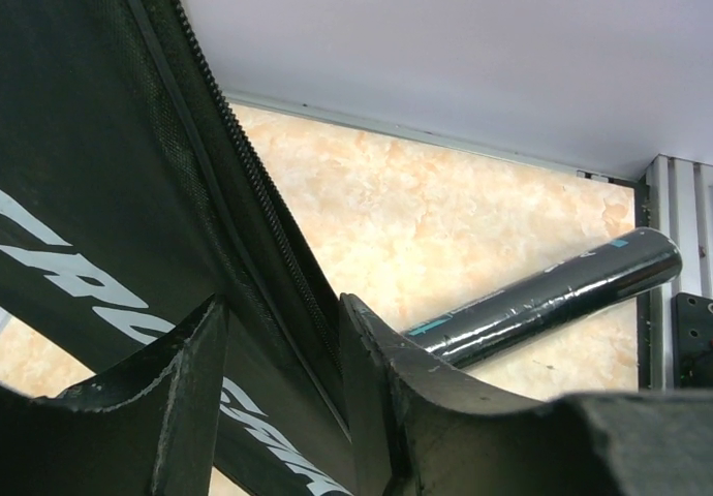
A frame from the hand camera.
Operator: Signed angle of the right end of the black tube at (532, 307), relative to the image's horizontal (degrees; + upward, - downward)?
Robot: 23
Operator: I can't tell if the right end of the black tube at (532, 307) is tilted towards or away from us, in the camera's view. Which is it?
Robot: away
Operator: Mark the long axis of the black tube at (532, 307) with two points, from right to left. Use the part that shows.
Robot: (676, 246) and (416, 356)
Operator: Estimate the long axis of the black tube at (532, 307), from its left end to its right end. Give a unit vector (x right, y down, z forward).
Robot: x=0.90, y=-0.34, z=0.29
